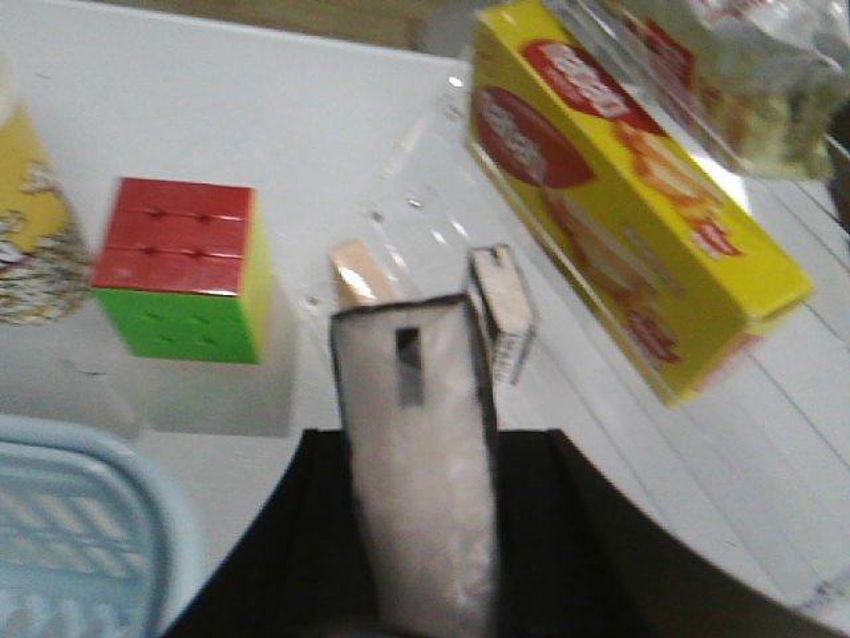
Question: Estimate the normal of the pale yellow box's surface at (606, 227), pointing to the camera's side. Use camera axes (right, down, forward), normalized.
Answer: x=-0.86, y=0.39, z=-0.33

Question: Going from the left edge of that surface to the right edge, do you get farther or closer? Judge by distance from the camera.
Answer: closer

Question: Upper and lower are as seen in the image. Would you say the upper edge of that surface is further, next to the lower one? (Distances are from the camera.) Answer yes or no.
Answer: no

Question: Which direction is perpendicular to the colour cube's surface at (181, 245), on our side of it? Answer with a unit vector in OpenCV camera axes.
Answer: x=0.13, y=-0.50, z=-0.86

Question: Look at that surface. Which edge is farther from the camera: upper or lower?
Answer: upper

